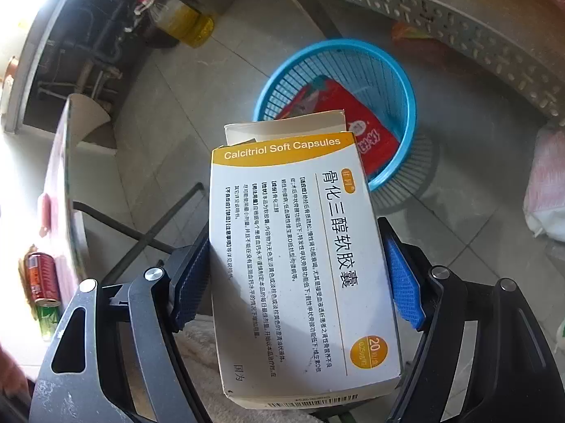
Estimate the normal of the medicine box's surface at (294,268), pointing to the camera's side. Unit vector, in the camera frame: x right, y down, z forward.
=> (-0.14, -0.36, -0.92)
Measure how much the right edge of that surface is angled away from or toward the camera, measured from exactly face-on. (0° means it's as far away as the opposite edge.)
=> 6° toward.
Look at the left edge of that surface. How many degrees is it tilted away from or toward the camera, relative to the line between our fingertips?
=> 5° away.
